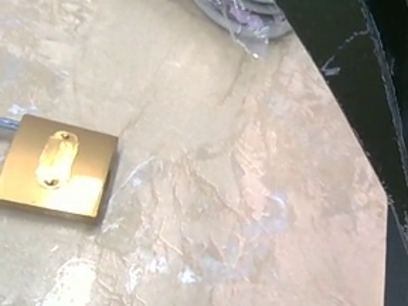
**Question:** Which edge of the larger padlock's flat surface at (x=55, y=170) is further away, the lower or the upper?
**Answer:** upper

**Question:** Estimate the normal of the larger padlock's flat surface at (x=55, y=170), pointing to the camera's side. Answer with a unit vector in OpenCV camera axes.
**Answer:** (0.14, -0.56, -0.82)

